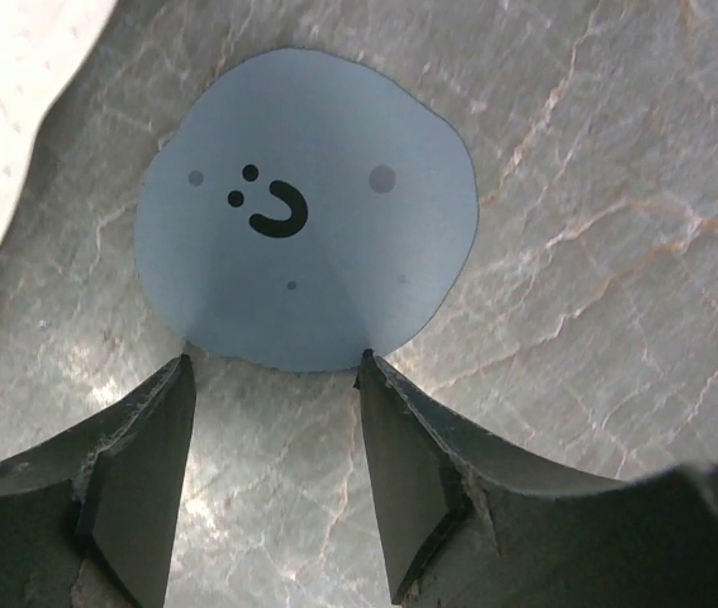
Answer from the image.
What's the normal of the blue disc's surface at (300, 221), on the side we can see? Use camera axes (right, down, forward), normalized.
x=0.15, y=0.23, z=-0.96
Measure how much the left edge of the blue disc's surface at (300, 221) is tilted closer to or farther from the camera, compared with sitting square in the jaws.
1° closer
